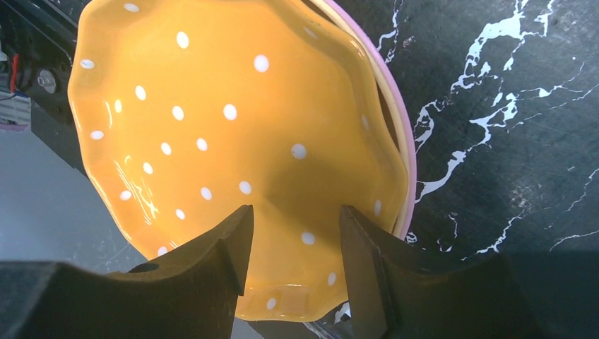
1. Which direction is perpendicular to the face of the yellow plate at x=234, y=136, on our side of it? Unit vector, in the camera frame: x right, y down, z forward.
x=-0.37, y=0.37, z=-0.85
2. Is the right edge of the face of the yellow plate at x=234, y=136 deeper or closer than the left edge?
Closer
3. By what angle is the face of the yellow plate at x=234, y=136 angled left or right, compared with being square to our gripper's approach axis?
Left by 25°
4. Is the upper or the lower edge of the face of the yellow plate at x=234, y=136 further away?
The lower edge
